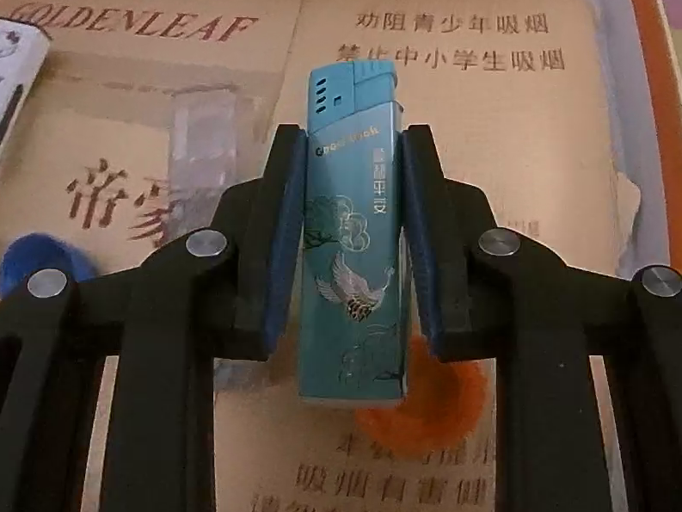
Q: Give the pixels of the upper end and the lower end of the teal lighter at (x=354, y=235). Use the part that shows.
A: (x=355, y=60) and (x=353, y=407)
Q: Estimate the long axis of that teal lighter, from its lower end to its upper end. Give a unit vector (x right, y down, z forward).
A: x=0.01, y=-0.99, z=0.11
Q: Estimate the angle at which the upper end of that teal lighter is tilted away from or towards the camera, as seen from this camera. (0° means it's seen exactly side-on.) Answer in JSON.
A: {"direction": "away", "degrees": 10}
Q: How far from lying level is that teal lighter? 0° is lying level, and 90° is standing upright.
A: 7 degrees
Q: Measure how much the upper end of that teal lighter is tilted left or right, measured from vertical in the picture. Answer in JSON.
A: {"direction": "none", "degrees": 0}
